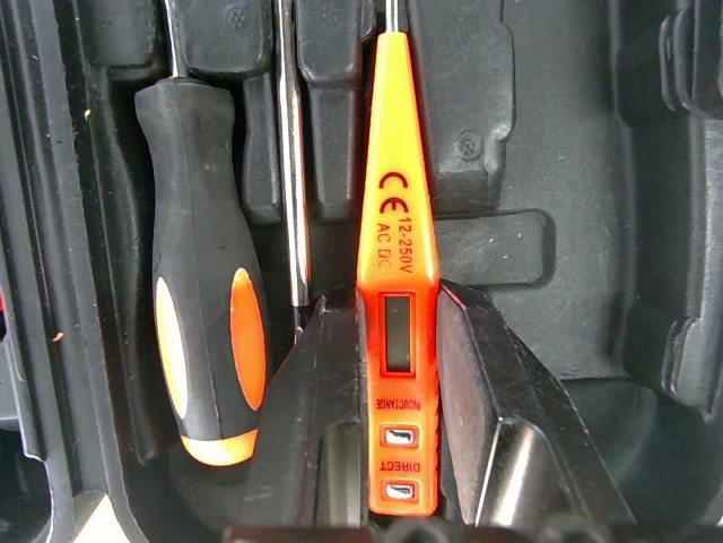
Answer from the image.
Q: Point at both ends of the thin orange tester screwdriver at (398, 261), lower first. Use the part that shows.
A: (405, 515) and (390, 0)
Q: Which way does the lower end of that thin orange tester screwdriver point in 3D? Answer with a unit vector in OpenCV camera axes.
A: (0.04, 0.99, 0.12)
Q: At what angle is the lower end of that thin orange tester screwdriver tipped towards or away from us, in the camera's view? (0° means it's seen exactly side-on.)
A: 8° away
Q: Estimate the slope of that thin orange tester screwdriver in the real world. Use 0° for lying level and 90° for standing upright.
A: 0°
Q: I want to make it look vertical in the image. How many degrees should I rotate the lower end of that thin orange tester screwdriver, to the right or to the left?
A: Turn it 2° left
